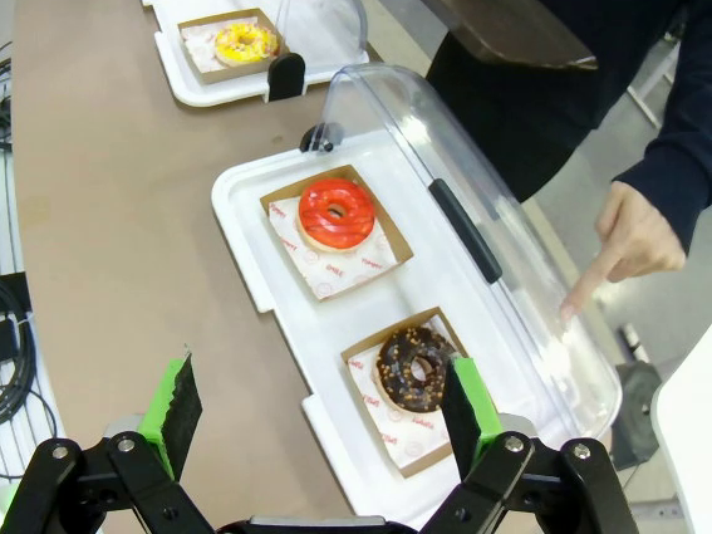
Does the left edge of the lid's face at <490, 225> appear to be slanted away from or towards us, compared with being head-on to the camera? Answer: towards
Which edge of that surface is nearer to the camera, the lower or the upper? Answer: lower
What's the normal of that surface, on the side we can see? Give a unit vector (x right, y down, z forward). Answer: [0.36, -0.46, -0.81]
